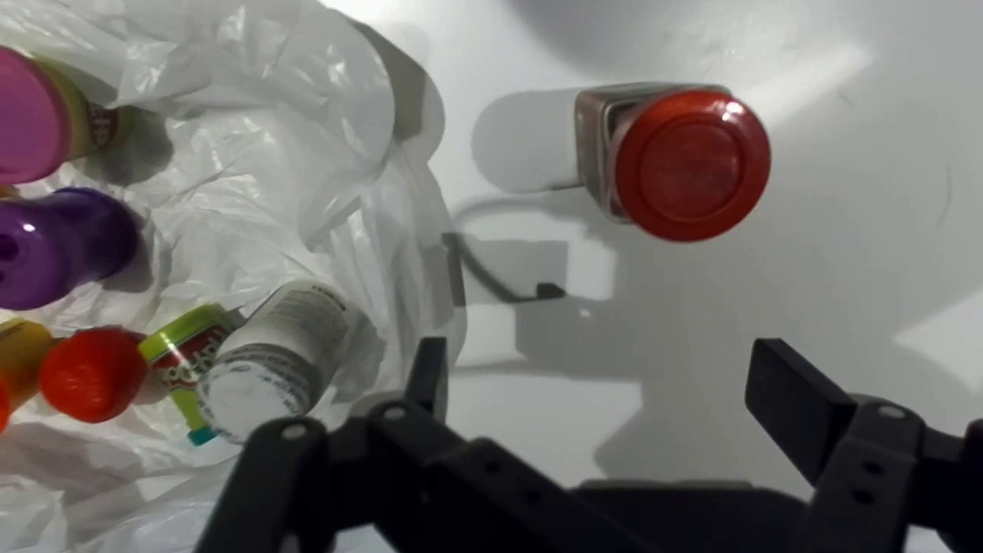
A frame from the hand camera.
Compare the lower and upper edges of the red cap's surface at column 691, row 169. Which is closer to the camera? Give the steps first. Normal (right, down, forward): (-0.08, 0.45, -0.89)
Result: Upper.
